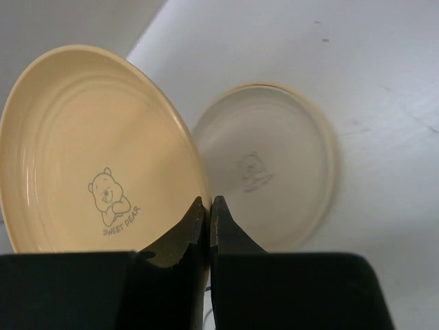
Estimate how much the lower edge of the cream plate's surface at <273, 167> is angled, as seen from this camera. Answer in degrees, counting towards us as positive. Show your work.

Normal (right, down, forward): [-0.62, -0.04, -0.78]
Result: 2

